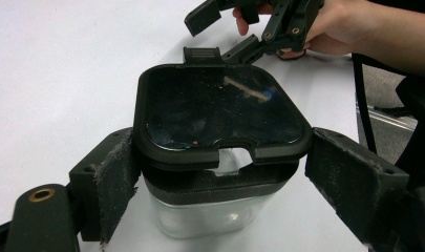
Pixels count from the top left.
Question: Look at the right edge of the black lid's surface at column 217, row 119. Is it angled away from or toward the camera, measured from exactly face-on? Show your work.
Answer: Normal (right, down, forward): x=0.09, y=-0.68, z=-0.72
Result: away

